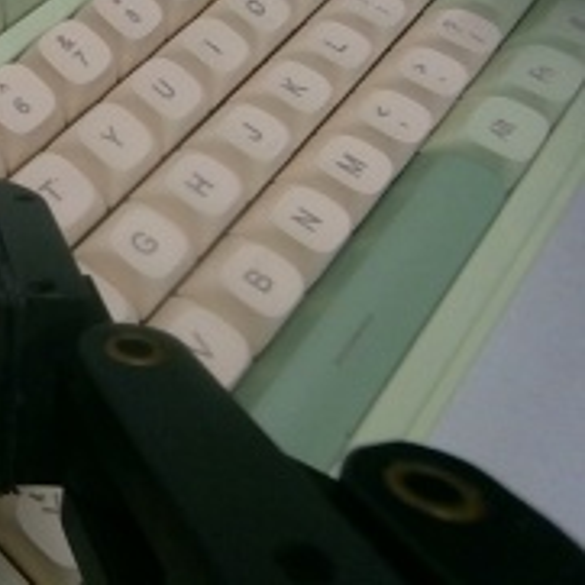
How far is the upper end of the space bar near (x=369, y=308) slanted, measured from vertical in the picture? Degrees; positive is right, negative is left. 35
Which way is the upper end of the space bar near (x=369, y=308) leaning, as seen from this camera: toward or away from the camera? away
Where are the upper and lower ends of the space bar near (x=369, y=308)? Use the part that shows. (x=471, y=160) and (x=275, y=444)
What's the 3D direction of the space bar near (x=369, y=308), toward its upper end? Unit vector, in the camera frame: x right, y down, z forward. x=0.45, y=-0.64, z=0.63
